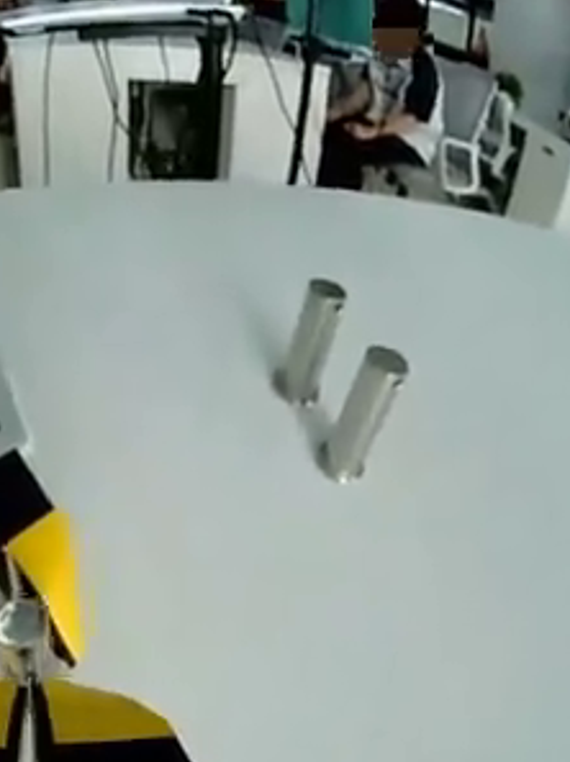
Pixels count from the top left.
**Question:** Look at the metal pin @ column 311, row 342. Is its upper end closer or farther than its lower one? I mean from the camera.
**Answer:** closer

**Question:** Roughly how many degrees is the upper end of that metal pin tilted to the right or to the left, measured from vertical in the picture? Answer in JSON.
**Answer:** {"direction": "right", "degrees": 19}

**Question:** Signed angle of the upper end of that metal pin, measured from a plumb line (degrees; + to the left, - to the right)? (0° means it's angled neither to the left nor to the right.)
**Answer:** -1

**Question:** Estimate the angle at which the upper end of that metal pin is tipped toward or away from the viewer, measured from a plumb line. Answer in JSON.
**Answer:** {"direction": "none", "degrees": 0}

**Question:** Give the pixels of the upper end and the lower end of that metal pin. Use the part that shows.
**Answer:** column 330, row 281 and column 290, row 402

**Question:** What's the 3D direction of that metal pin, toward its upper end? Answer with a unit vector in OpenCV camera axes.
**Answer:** x=0.28, y=-0.75, z=-0.60

